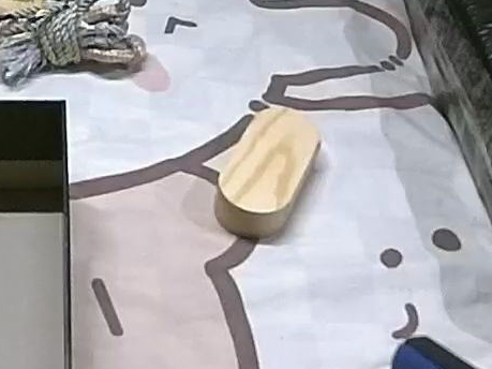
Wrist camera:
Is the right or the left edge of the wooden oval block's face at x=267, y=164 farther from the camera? The right edge.
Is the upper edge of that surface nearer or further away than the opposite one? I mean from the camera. Further away.
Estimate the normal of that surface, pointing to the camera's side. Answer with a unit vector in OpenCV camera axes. [0.14, -0.66, -0.74]
